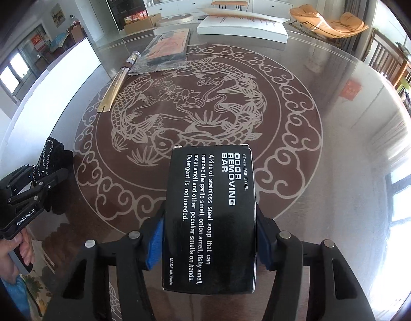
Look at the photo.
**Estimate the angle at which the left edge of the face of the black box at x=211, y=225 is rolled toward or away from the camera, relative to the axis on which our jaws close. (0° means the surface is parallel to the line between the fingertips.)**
5° away

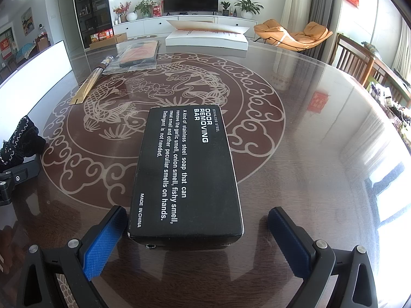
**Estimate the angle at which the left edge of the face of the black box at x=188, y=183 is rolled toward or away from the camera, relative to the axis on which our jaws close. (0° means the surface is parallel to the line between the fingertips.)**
1° away

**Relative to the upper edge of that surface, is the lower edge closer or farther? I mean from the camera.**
closer

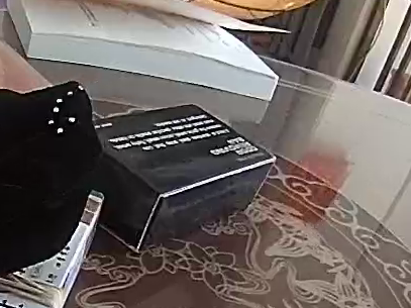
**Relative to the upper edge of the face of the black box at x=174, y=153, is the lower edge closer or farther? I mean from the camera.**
closer

